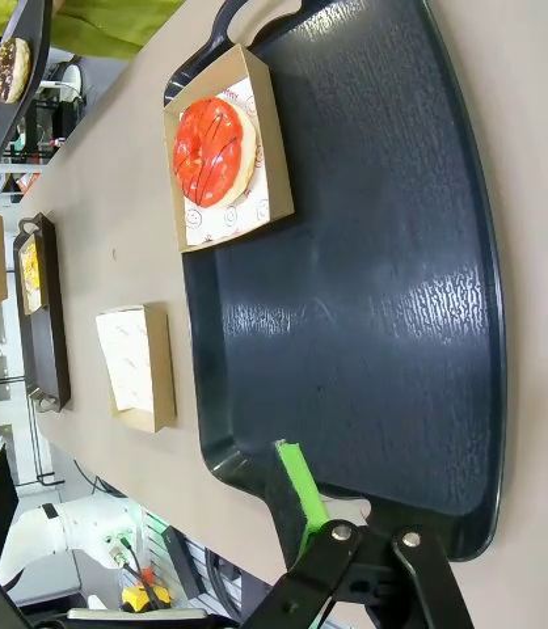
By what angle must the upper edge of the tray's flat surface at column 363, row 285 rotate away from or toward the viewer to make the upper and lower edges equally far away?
Turn it 3° away from the viewer
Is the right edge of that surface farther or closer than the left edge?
Closer
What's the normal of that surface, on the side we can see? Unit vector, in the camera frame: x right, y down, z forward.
(-0.72, 0.08, -0.69)
